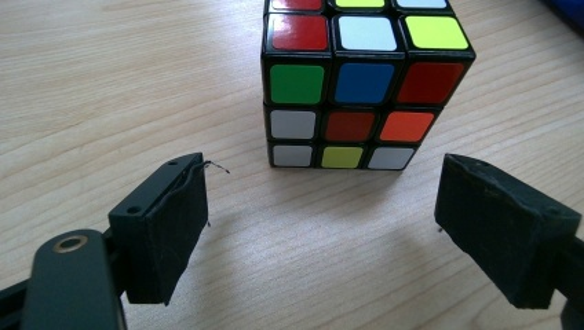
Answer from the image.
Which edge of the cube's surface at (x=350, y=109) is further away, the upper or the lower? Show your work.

Normal (right, down, forward): [-0.02, 0.80, -0.60]
Result: Lower.

